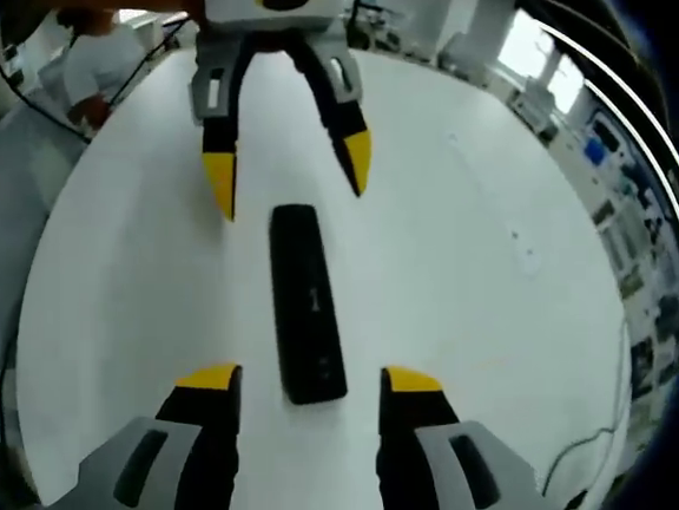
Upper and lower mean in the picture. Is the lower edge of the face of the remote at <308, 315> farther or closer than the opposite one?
Closer
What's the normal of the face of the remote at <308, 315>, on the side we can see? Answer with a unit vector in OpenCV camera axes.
[0.19, -0.48, -0.86]
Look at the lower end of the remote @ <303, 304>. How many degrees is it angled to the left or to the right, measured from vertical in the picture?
Right by 7°
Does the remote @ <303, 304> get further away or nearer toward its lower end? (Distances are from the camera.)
Nearer
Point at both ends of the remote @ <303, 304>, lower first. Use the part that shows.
<316, 403> and <292, 204>
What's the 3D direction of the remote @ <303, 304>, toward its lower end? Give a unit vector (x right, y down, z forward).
[0.18, 0.87, -0.45]
